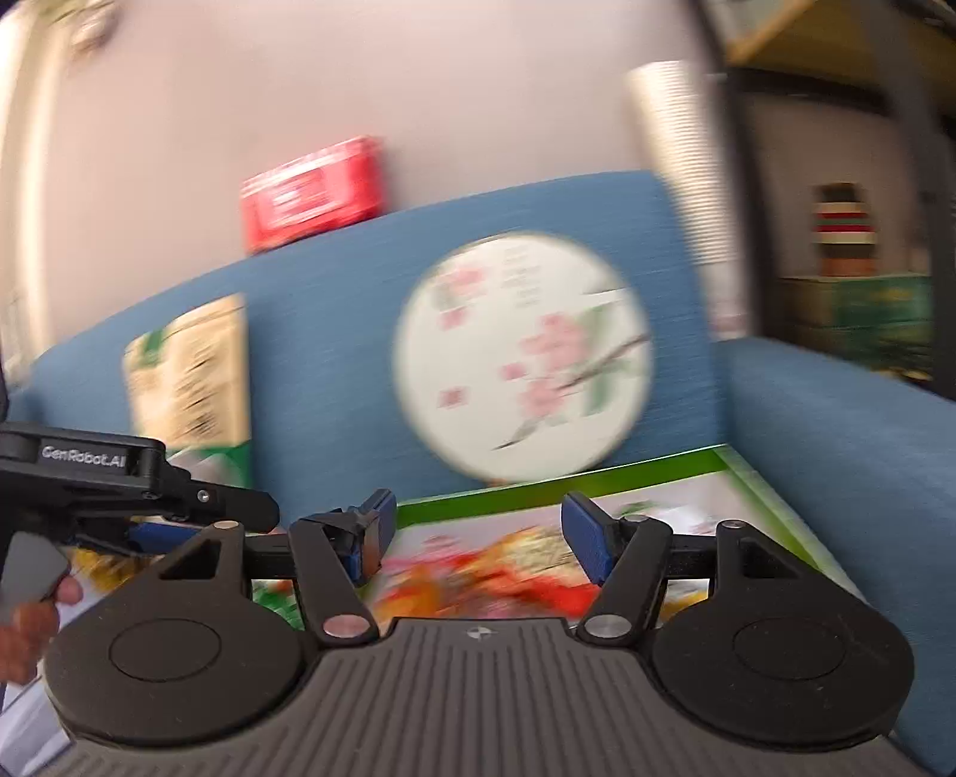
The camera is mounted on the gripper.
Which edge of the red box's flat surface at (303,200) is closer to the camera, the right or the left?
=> The right edge
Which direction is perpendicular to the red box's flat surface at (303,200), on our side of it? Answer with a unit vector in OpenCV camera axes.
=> (-0.09, 0.24, -0.97)
